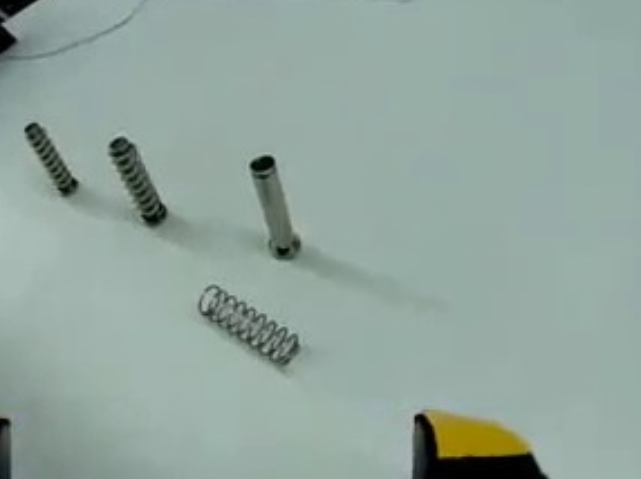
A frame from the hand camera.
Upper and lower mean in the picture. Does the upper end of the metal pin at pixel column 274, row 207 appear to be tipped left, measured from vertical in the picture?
Yep.
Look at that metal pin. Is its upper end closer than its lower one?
Yep.
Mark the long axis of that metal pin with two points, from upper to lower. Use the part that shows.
column 259, row 155 and column 288, row 258
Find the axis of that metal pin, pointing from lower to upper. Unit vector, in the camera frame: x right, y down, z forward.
[-0.12, -0.63, -0.76]
